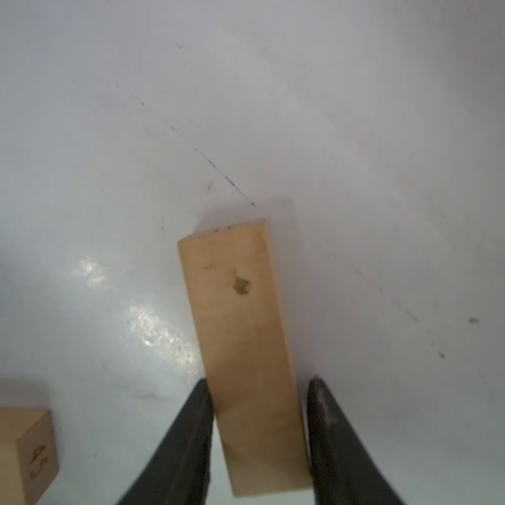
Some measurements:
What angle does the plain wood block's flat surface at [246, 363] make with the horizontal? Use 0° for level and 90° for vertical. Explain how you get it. Normal (right, down, forward): x=-0.05, y=0.19, z=-0.98
Up: x=-0.08, y=0.23, z=-0.97
Result: 3 degrees
